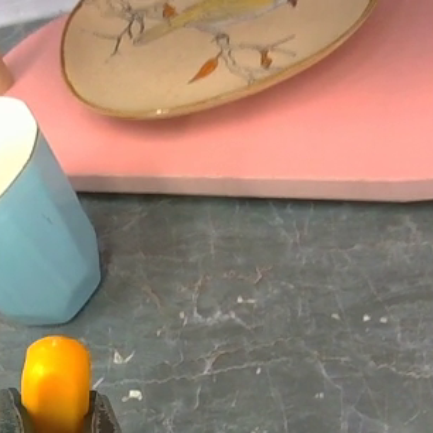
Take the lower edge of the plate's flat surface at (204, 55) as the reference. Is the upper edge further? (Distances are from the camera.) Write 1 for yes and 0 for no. 1
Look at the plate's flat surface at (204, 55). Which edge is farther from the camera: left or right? The left edge.
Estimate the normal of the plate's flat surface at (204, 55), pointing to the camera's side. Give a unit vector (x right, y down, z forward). (-0.21, -0.64, -0.74)
